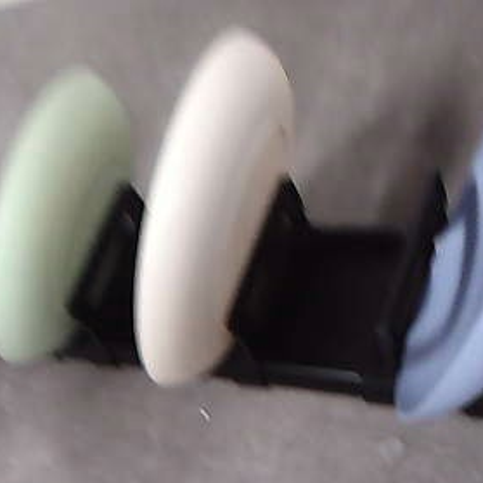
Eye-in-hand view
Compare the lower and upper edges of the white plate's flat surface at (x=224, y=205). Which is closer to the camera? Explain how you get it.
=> Normal (right, down, forward): x=0.91, y=0.23, z=-0.34
Result: upper
